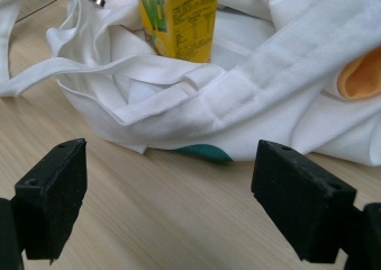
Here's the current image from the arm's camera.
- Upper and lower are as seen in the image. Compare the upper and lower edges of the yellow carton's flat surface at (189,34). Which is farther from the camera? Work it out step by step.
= Normal (right, down, forward): x=0.54, y=0.73, z=-0.42
Result: Lower
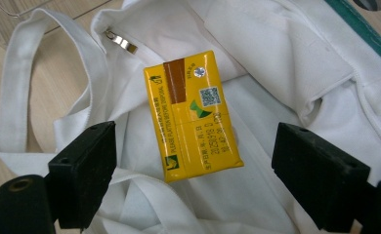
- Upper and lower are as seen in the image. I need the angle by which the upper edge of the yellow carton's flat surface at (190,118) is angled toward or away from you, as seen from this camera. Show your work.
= Normal (right, down, forward): x=-0.05, y=-0.16, z=-0.99
Result: Away by 9 degrees
